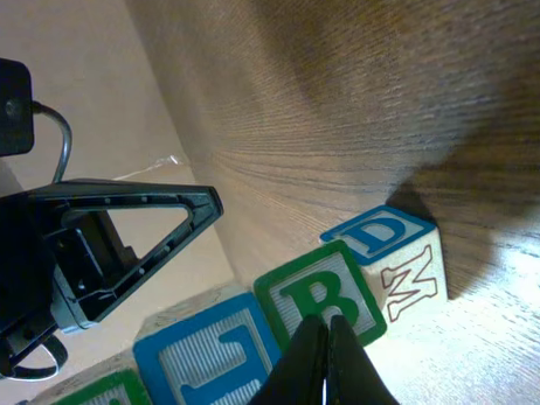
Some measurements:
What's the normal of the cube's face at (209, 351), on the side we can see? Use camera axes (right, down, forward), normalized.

[0.08, -0.27, -0.96]

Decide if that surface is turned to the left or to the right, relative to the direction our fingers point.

Right.

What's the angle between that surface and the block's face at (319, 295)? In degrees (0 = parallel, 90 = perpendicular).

4 deg.

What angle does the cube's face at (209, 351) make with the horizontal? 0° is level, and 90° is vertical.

87 deg.

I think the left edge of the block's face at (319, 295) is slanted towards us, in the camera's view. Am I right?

Yes.

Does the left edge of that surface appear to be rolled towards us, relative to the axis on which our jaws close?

Yes.

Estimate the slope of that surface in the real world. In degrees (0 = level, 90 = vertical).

89 deg.

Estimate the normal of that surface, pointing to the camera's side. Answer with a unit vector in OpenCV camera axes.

[0.15, -0.28, -0.95]

